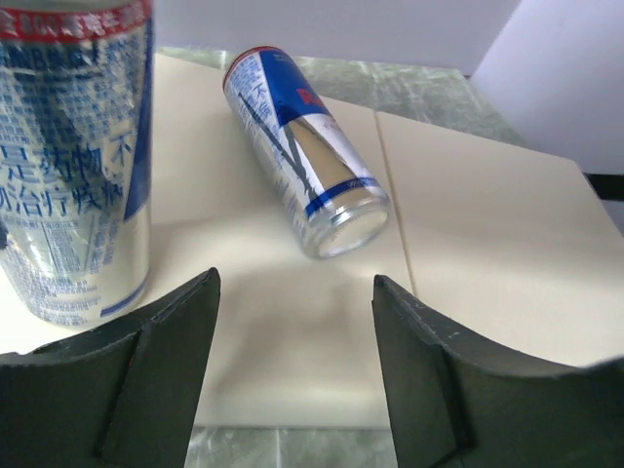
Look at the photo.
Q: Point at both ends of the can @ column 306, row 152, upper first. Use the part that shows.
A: column 245, row 51 and column 362, row 244
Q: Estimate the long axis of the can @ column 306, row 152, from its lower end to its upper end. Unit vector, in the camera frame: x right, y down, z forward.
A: [-0.45, -0.81, 0.38]
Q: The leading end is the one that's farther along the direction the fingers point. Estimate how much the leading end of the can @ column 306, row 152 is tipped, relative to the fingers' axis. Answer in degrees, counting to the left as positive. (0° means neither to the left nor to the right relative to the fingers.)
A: 28
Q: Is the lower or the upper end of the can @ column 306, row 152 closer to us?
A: Lower.
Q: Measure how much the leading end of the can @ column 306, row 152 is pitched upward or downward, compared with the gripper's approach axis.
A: 15° up.
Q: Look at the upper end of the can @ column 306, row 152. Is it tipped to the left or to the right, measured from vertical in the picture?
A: Left.
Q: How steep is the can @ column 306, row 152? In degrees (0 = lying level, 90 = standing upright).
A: 3°.
